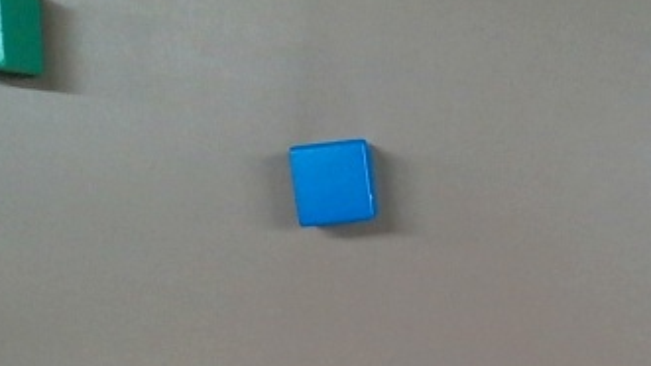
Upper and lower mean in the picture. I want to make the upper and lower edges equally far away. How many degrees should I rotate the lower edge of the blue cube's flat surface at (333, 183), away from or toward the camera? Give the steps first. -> Normal (right, down, forward): [-0.16, 0.00, -0.99]
Result: 0°
